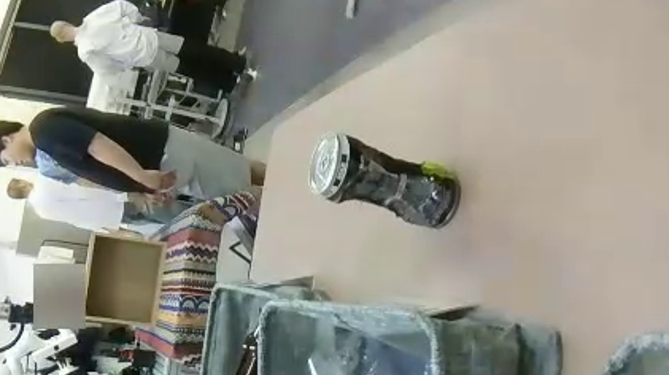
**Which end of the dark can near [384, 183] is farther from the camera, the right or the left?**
right

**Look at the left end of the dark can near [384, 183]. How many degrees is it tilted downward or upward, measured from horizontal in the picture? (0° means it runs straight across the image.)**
18 degrees up

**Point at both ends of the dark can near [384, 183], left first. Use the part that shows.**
[310, 160] and [457, 207]

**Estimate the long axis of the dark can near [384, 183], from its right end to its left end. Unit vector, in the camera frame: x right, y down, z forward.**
x=-0.87, y=-0.25, z=-0.42

